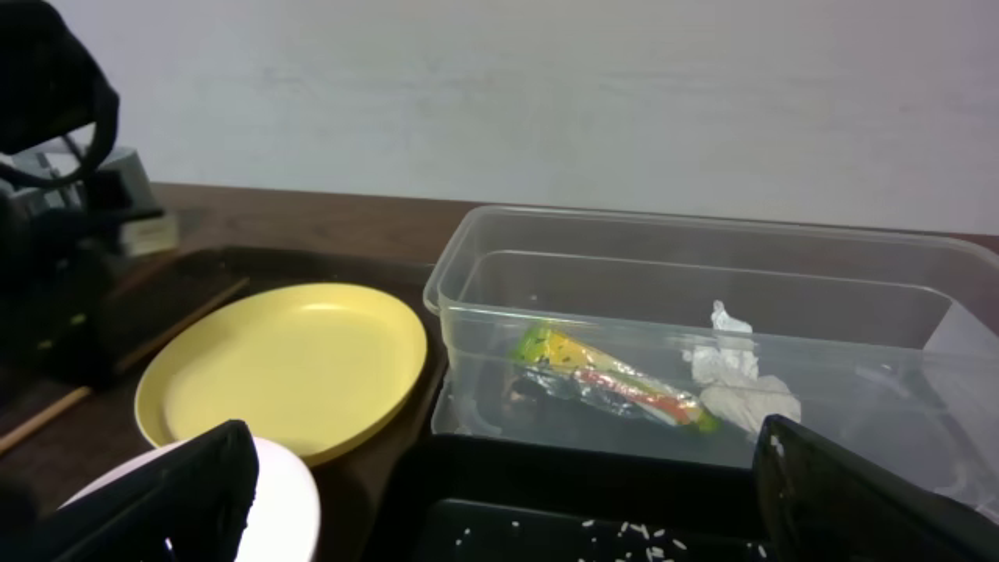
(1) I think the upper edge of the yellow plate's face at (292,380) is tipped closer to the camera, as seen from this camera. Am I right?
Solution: nope
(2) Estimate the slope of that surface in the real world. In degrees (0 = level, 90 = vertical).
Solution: 1°
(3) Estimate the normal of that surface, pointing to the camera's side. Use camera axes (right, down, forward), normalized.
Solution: [-0.02, -0.84, -0.54]
